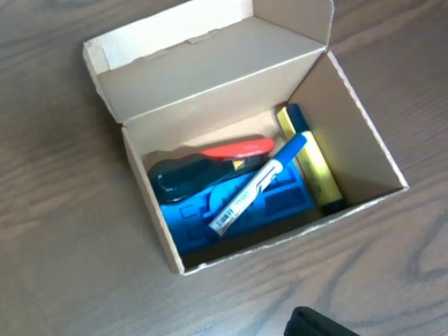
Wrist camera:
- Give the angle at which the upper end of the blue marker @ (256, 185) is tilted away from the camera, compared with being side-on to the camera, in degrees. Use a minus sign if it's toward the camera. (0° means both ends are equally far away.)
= 21
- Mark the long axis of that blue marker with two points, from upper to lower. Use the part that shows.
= (303, 135) and (213, 230)
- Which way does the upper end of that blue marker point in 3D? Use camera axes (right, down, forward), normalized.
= (0.64, -0.69, 0.33)
